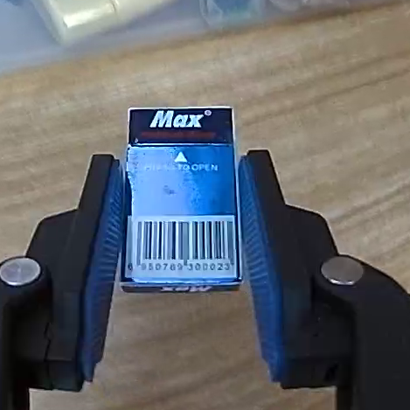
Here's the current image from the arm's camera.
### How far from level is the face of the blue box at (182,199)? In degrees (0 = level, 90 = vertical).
8 degrees

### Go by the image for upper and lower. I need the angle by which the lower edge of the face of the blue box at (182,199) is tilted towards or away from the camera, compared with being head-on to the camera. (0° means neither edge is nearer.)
20 degrees towards

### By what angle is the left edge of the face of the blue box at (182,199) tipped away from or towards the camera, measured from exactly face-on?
3 degrees away

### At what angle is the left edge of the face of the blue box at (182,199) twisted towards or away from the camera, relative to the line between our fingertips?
4 degrees away

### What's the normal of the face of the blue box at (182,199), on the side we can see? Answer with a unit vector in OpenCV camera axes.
x=-0.02, y=-0.34, z=-0.94

